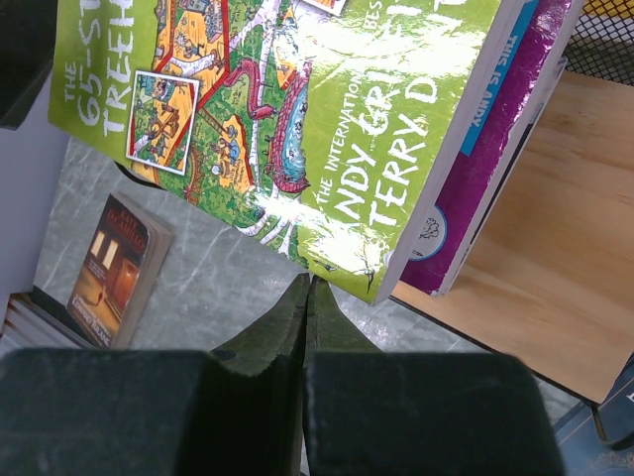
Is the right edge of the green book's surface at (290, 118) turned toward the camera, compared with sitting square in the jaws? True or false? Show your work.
Normal (right, down, forward): x=-0.50, y=0.10, z=-0.86
Line between the fingertips: x=1.00, y=0.00, z=-0.03
Result: True
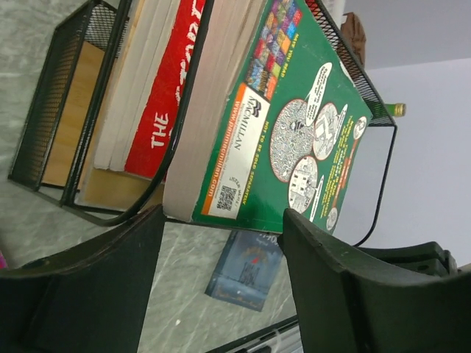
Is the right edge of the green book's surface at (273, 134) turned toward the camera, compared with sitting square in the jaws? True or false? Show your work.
Normal (right, down, forward): x=0.74, y=0.23, z=-0.63
Line between the fingertips: x=1.00, y=0.01, z=0.00
Result: False
